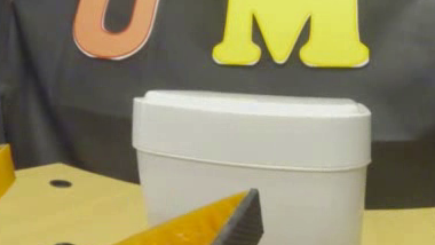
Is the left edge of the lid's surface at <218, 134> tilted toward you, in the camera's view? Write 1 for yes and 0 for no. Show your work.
Normal (right, down, forward): [-0.28, 0.15, -0.95]
Result: 0
